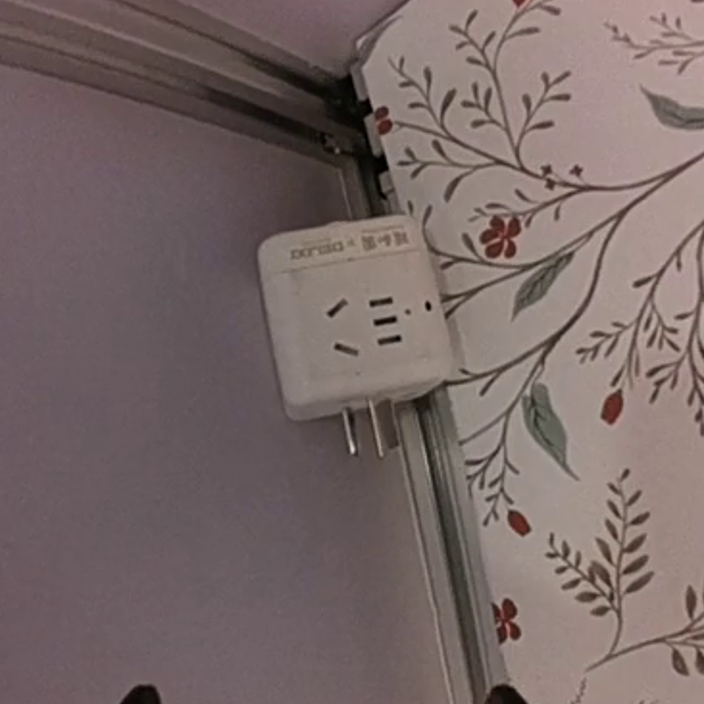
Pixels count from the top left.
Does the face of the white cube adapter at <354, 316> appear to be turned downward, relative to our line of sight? nope
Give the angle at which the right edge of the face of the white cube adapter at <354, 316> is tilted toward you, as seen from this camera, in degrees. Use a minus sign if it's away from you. -6
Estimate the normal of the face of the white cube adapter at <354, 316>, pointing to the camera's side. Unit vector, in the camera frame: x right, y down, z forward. (0.09, -0.18, -0.98)
